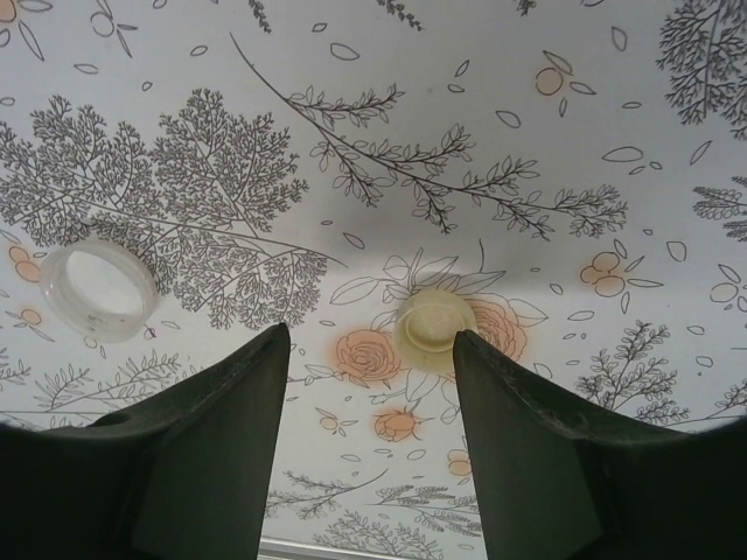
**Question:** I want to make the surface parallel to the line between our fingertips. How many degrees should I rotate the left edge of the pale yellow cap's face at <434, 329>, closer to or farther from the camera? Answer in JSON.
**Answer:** {"turn": "closer", "degrees": 4}

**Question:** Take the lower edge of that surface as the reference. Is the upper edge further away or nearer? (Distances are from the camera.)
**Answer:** Nearer

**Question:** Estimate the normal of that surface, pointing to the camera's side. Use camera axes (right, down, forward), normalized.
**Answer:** [-0.07, 0.48, -0.87]

